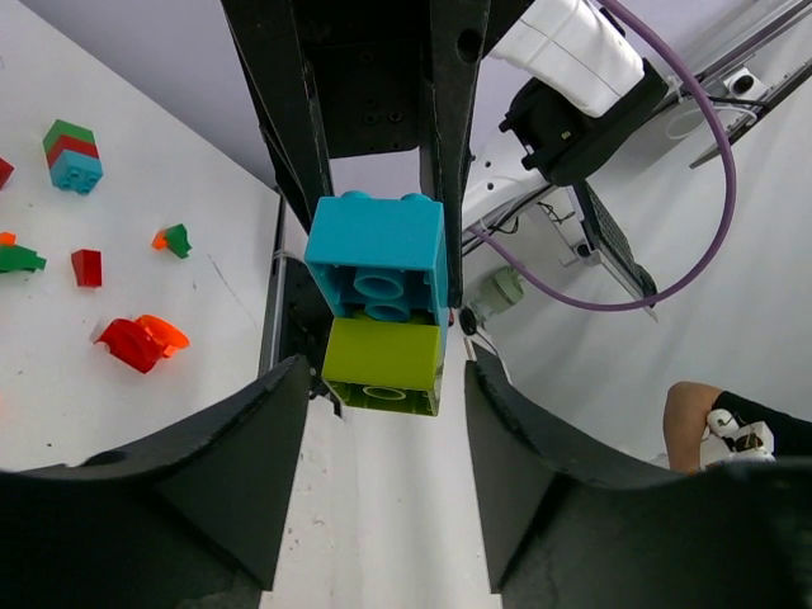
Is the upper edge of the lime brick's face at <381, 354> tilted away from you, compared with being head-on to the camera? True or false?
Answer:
True.
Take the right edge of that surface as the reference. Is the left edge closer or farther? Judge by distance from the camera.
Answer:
Farther.
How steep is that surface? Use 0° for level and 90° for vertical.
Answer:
60°.
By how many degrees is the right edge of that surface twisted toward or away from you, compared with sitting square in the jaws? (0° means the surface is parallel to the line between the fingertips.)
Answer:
6° toward.
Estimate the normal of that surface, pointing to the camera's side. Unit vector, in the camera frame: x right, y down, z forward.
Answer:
x=-0.10, y=-0.41, z=-0.91
